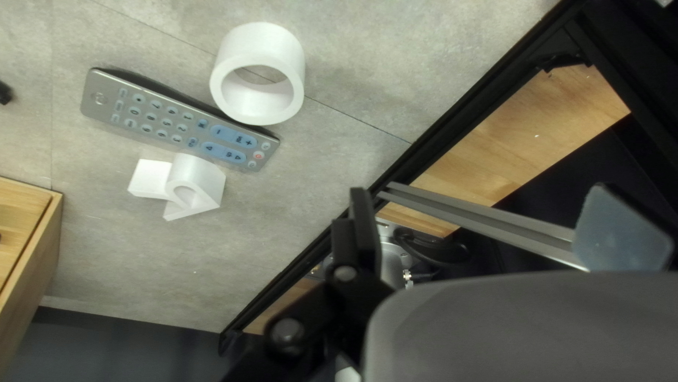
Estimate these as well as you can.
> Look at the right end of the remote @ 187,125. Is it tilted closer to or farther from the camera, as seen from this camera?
Farther.
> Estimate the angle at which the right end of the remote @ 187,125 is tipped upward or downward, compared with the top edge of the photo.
22 degrees down.
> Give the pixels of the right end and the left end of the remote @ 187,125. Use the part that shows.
273,160 and 84,83
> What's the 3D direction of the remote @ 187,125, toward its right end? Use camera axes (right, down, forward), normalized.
x=0.79, y=0.32, z=0.52
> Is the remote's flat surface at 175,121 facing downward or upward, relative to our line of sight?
Down.
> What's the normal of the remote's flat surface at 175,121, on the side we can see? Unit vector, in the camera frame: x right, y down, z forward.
x=0.11, y=0.78, z=-0.62
